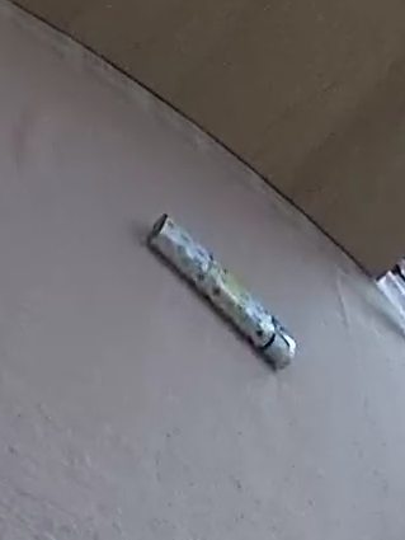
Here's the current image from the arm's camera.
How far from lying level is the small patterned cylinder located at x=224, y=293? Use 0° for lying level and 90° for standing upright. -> 0 degrees
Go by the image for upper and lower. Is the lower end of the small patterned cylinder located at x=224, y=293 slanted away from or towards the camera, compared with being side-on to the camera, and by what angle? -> 12 degrees away
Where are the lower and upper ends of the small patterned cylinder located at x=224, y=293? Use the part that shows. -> x=290, y=363 and x=154, y=225
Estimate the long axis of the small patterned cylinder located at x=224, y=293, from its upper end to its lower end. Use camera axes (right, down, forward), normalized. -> x=0.71, y=0.69, z=0.16
